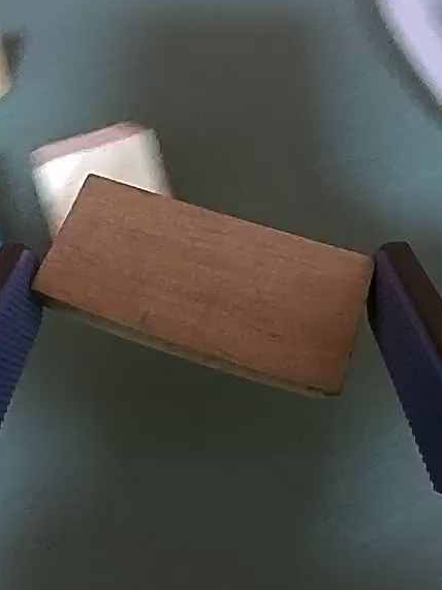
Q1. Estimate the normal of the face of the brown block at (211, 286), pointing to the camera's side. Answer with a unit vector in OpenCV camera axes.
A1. (0.03, -0.29, -0.96)

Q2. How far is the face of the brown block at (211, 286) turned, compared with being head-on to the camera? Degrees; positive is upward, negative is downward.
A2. 18

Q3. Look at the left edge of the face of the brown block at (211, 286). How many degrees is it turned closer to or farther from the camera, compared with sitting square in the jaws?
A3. 0°

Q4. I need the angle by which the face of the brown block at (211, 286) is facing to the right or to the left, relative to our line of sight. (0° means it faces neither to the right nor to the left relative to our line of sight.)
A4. Right by 1°

